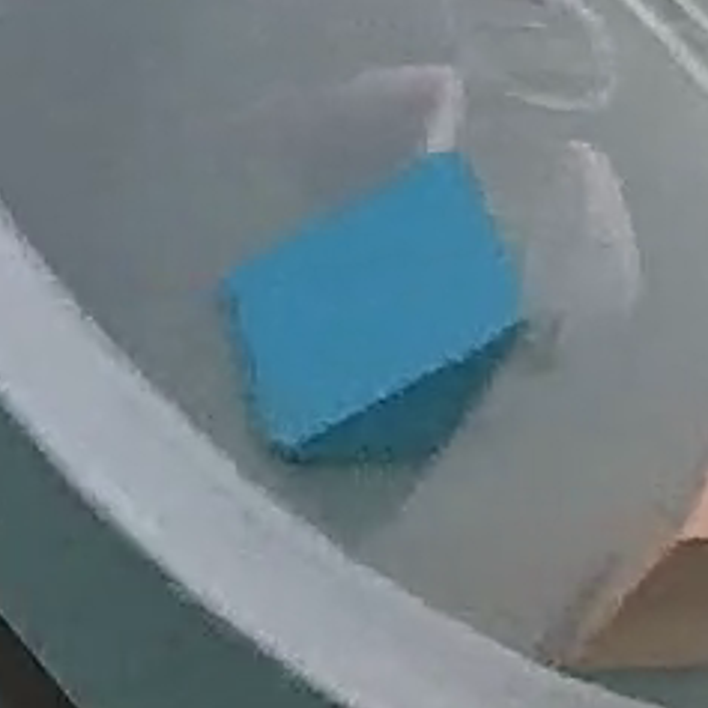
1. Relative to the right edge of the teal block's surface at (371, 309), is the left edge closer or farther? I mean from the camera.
Farther.
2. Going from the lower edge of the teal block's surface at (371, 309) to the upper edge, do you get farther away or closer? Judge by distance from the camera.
Farther away.
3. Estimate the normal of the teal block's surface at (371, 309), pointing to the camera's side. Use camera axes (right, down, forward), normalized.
[-0.30, -0.48, -0.83]
